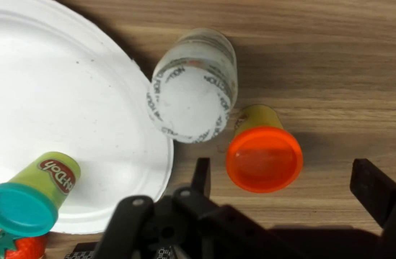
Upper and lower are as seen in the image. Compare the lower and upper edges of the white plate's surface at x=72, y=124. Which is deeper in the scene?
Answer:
lower
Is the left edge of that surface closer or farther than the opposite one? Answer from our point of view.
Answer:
farther
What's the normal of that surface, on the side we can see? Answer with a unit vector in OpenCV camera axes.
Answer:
x=-0.10, y=0.51, z=-0.86
